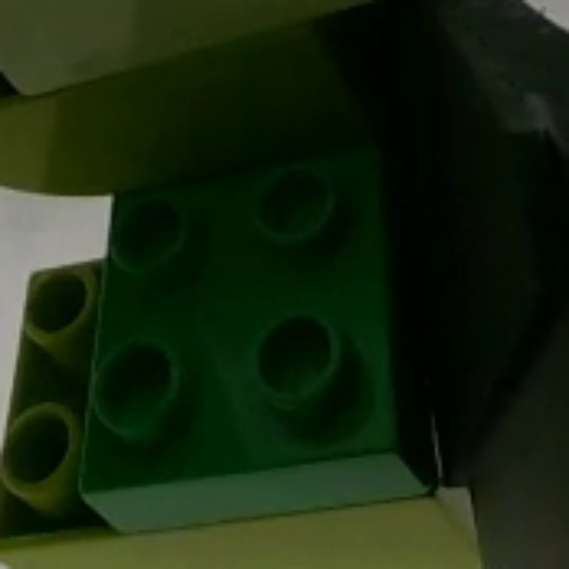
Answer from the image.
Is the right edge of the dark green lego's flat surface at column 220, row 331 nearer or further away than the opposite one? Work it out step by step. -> Normal (right, down, forward): (-0.38, -0.42, -0.83)
Result: Nearer.
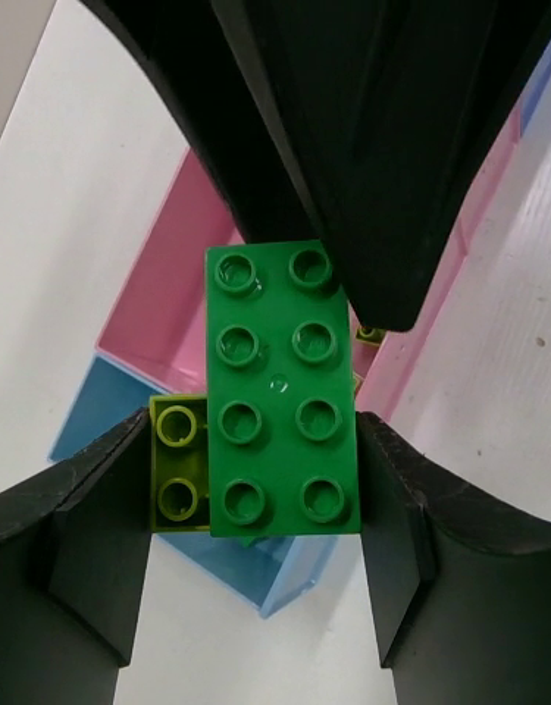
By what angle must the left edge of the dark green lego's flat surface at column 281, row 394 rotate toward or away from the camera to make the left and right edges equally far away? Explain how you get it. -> Normal (right, down, forward): (-0.10, -0.19, -0.98)
Result: Turn it toward the camera by 5 deg.
